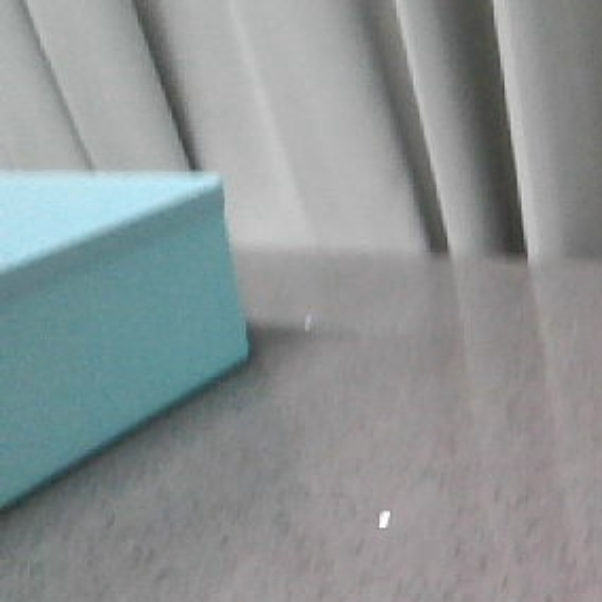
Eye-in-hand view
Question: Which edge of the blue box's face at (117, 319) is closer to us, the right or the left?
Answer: the left edge

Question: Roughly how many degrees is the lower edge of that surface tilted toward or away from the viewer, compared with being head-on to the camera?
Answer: 8 degrees away from the viewer

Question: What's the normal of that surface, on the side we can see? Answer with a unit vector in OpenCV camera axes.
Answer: x=0.81, y=0.09, z=-0.58

